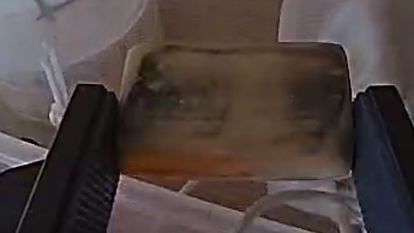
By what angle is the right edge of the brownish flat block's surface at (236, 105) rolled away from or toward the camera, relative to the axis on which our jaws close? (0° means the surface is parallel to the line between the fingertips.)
toward by 1 deg

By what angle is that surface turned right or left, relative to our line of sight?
left by 1 deg

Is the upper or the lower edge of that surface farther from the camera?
upper

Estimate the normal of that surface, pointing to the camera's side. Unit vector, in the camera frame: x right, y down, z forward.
[-0.04, -0.55, -0.83]

